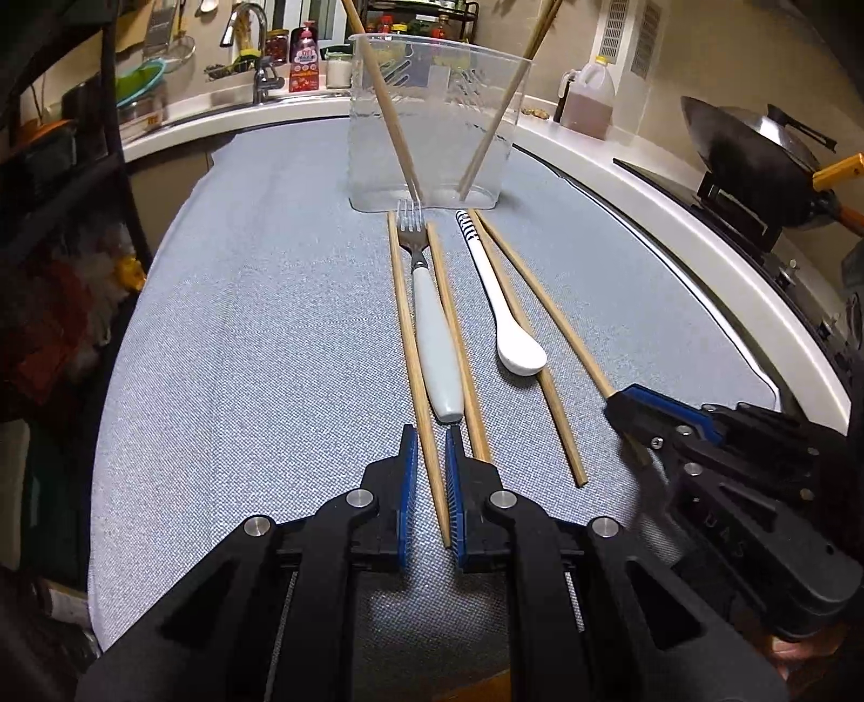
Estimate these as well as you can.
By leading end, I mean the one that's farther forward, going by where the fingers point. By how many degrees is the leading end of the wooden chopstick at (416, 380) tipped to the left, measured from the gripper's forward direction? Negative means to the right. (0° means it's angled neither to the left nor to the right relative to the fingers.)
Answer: 12
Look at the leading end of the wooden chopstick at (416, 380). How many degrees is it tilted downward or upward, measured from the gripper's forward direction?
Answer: Upward by 34°.
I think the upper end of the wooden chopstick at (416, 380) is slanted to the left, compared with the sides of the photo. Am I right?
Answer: Yes.
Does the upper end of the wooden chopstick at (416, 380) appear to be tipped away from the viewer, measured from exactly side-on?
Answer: Yes.
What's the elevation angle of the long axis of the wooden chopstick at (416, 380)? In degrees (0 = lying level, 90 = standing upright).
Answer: 0°.
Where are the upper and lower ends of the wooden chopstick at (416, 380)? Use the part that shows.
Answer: (387, 212) and (448, 547)
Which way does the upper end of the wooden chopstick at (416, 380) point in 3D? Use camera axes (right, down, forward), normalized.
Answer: (-0.17, -0.75, 0.64)
